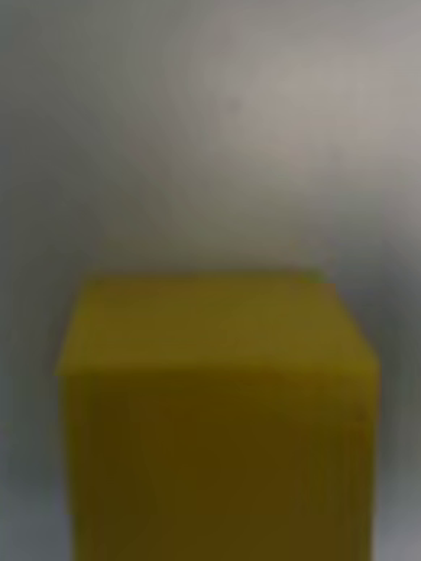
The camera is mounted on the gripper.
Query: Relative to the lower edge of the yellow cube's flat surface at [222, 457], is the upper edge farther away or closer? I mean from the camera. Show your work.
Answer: Normal (right, down, forward): [0.03, 0.33, -0.94]
Result: Closer.
